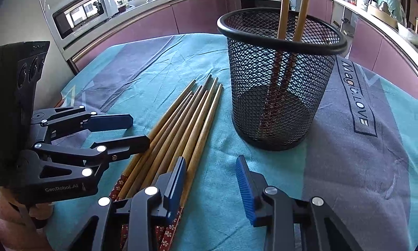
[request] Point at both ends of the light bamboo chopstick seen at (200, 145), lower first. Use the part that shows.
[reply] (180, 206) and (221, 83)
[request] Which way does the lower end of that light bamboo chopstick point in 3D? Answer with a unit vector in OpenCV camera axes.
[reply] (-0.26, 0.79, -0.56)
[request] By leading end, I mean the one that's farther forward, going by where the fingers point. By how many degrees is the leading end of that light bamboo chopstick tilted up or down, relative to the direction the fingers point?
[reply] up by 38°
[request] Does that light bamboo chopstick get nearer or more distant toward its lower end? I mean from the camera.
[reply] nearer
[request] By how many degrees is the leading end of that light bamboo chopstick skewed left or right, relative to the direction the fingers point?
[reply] right by 19°
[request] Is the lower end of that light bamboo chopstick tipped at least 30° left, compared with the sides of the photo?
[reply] nope
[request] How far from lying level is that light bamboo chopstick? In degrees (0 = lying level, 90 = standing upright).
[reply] 0°
